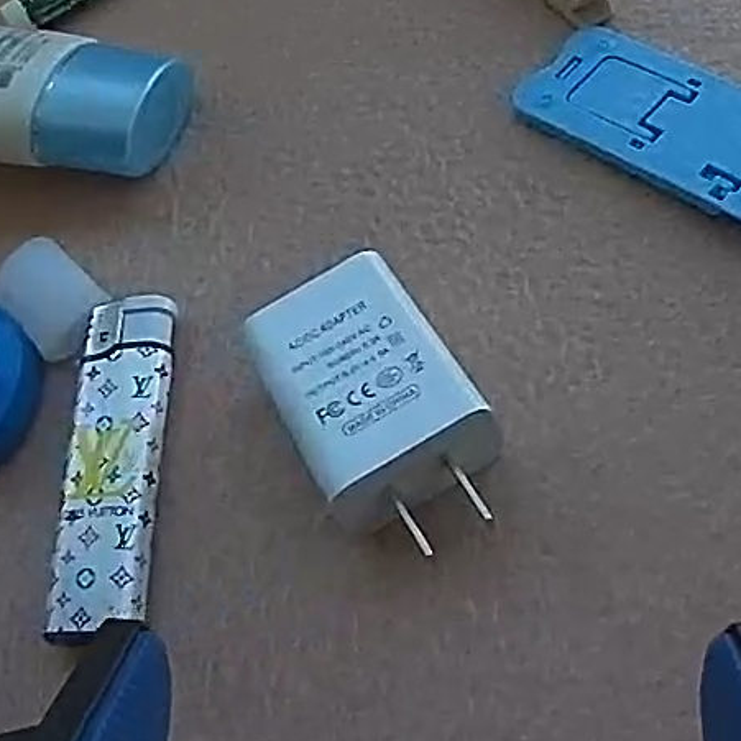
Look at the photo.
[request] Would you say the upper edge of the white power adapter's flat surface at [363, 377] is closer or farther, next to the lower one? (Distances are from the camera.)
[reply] farther
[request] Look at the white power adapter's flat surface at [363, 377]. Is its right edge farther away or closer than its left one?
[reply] closer
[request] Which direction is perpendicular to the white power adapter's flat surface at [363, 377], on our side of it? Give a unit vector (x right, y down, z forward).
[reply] (-0.24, -0.49, -0.84)
